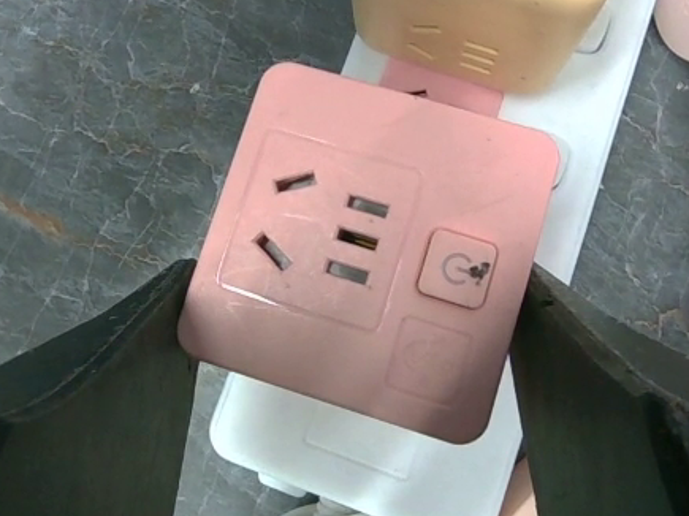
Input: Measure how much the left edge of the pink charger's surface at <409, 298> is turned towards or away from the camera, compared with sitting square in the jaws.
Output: away from the camera by 4 degrees
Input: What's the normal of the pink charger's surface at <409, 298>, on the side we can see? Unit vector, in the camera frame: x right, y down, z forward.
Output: (-0.09, -0.04, -0.99)
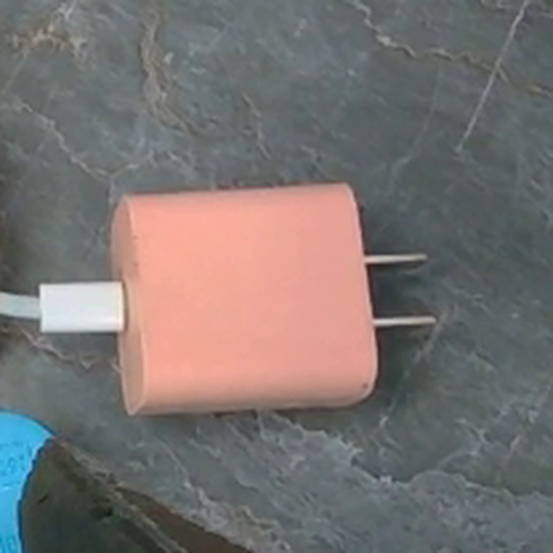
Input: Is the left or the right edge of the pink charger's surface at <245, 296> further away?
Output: the right edge
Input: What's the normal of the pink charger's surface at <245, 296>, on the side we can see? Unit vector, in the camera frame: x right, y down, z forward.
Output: (0.24, -0.25, -0.94)
